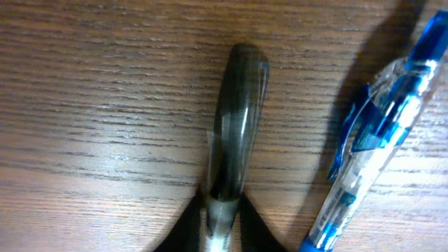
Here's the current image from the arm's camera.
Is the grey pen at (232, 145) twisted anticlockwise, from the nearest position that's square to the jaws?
nope

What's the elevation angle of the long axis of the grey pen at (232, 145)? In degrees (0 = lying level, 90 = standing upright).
8 degrees

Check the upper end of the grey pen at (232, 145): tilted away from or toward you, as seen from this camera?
toward me

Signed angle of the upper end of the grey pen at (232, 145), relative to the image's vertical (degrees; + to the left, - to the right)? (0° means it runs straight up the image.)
-11

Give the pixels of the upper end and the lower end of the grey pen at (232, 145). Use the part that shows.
(252, 45) and (211, 251)

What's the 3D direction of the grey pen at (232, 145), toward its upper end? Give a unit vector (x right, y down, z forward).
x=0.16, y=-0.90, z=-0.40

